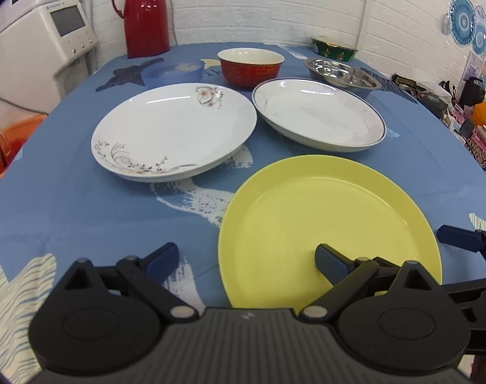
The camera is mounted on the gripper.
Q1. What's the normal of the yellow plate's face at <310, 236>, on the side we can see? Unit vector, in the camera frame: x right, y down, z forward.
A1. [0.04, -0.63, -0.77]

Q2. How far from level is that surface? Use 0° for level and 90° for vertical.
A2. 2°

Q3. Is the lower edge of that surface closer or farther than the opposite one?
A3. closer

